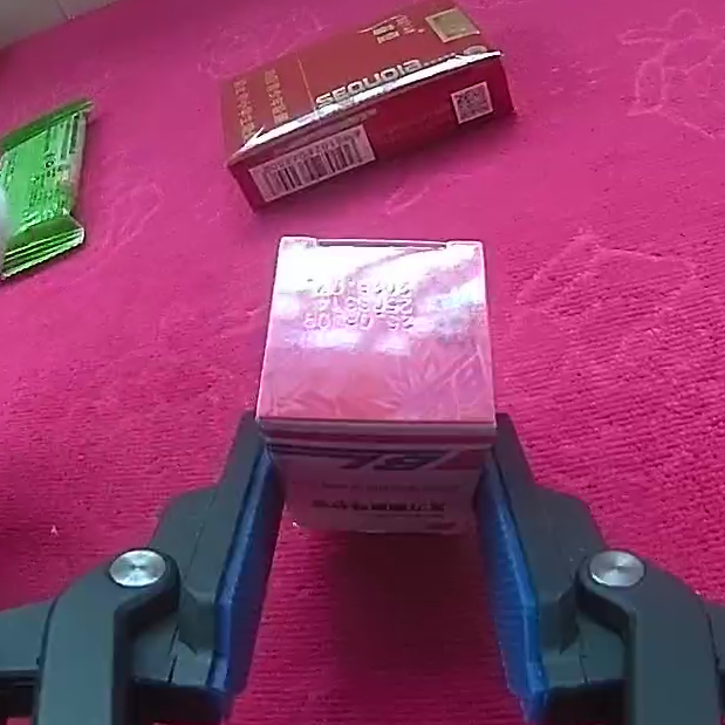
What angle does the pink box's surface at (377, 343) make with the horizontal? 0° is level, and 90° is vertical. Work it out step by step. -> Normal (right, down, forward): [-0.08, -0.43, -0.90]
Up: [-0.31, -0.55, -0.77]
Result: 17 degrees
